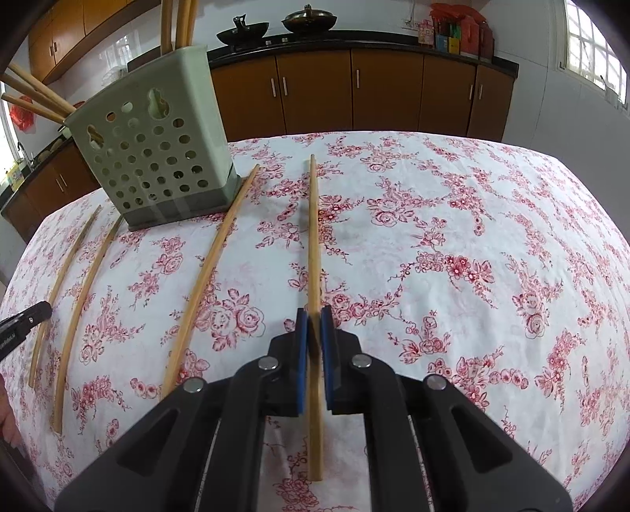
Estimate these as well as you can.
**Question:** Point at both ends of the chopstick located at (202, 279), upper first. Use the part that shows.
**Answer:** (257, 164) and (166, 400)

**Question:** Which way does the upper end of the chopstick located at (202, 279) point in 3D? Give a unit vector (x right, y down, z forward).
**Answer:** (0.09, -0.77, 0.63)

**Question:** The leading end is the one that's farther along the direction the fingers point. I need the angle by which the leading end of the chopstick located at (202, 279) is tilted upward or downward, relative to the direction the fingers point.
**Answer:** Up by 37°

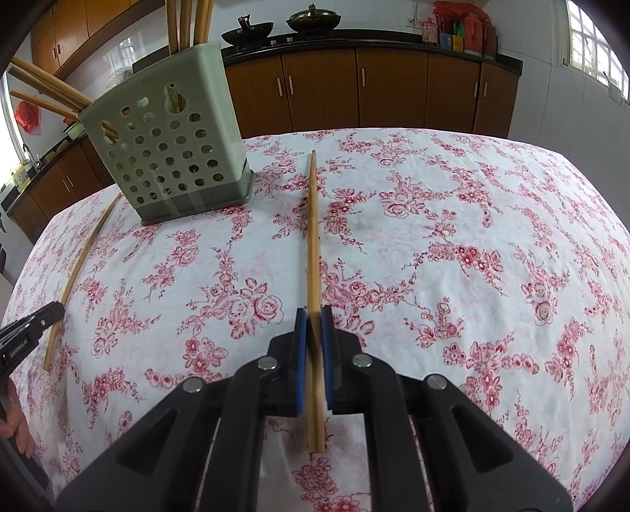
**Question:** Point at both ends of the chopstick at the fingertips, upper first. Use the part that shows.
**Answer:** (312, 150) and (316, 453)

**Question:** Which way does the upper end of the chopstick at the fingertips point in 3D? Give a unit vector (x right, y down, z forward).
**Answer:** (-0.01, -0.78, 0.63)

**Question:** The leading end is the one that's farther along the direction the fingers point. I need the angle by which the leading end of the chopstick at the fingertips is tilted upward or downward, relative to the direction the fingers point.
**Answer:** Up by 37°

